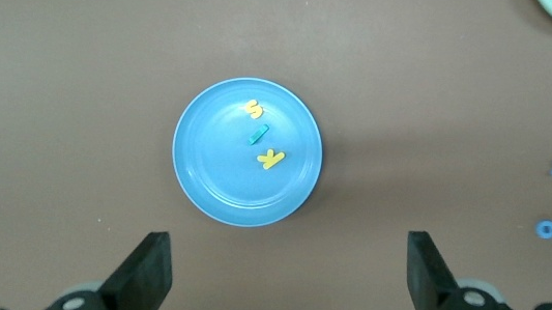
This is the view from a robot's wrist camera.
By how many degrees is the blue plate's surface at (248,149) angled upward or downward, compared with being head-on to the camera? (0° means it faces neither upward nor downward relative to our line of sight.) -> downward by 10°
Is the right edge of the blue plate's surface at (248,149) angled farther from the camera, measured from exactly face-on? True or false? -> false
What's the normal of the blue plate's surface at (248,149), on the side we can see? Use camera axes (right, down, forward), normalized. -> (-0.09, 0.18, -0.98)
